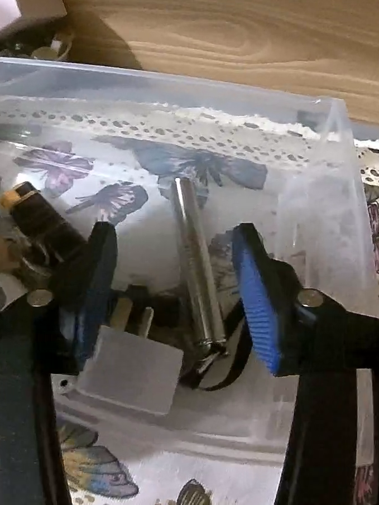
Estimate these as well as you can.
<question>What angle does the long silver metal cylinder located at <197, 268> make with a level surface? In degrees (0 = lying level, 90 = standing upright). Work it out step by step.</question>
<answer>Ends: lower <214, 359>; upper <180, 176>
Axis, upper to lower (right, down, forward): [0.15, 0.84, -0.53]
Up: [0.05, -0.49, -0.87]
Result: 3°</answer>
